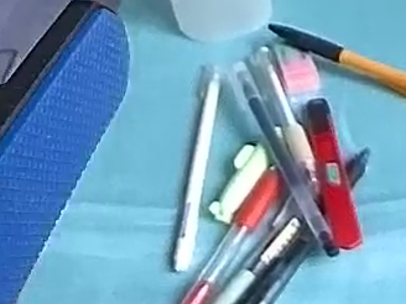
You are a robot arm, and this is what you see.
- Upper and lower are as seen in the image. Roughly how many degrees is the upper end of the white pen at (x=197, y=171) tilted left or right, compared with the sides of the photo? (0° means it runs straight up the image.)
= 10° right.
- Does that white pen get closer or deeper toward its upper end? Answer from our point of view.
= Deeper.
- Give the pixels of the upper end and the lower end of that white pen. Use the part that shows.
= (x=215, y=69) and (x=181, y=272)
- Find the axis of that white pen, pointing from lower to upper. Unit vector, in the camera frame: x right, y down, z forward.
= (0.14, -0.74, 0.66)
